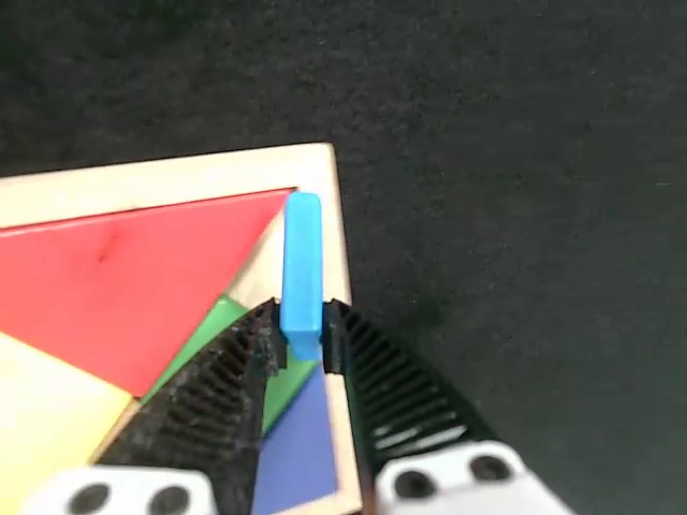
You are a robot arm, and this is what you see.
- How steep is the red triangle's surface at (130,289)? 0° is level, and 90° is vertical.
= 2°
